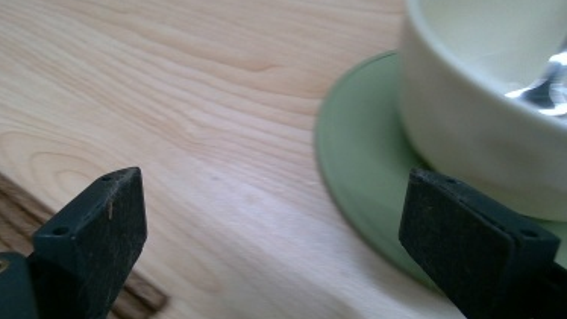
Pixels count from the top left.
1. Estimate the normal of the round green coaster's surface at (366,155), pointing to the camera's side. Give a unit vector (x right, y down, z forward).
x=0.03, y=-0.61, z=-0.80
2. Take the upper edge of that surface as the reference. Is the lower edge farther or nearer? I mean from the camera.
nearer
